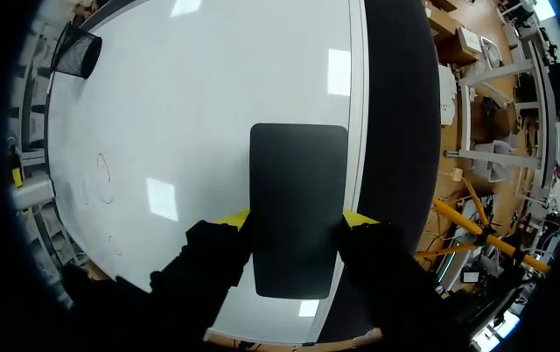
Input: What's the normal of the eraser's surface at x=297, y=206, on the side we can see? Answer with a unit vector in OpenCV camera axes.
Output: [-0.09, 0.14, -0.99]
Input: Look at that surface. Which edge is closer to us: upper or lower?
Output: upper
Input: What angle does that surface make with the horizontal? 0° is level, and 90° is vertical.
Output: 5 degrees
